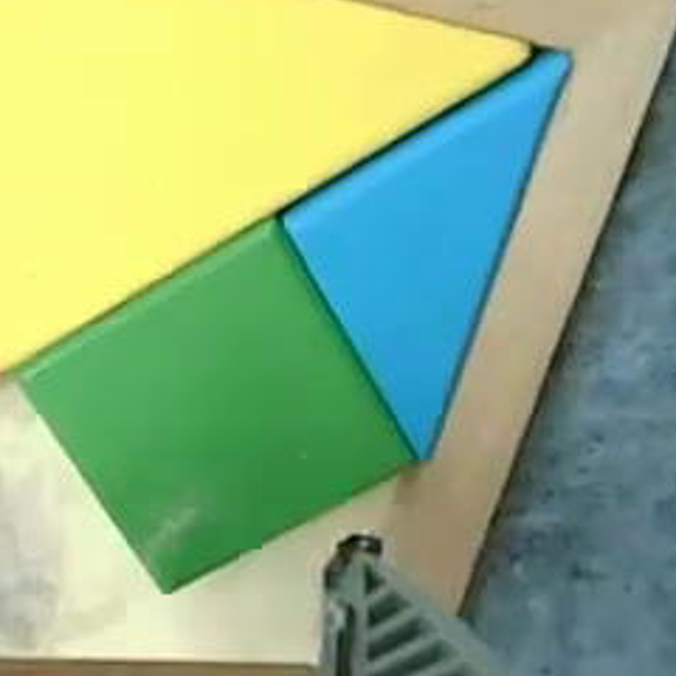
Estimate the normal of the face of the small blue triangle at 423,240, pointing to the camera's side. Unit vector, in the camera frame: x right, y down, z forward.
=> [0.18, 0.36, -0.92]
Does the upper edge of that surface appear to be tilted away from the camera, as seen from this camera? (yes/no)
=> no
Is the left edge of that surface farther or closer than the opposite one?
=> closer
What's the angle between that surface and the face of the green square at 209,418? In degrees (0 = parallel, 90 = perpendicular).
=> 0°
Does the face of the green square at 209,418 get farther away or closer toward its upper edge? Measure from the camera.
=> closer
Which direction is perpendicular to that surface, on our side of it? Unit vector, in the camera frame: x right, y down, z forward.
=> [0.18, 0.35, -0.92]
